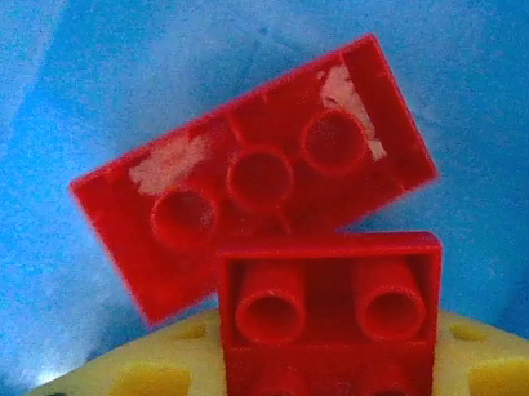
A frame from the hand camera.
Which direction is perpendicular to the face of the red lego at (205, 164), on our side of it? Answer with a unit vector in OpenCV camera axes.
x=-0.01, y=0.16, z=-0.99
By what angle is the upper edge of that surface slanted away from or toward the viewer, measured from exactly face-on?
toward by 6 deg
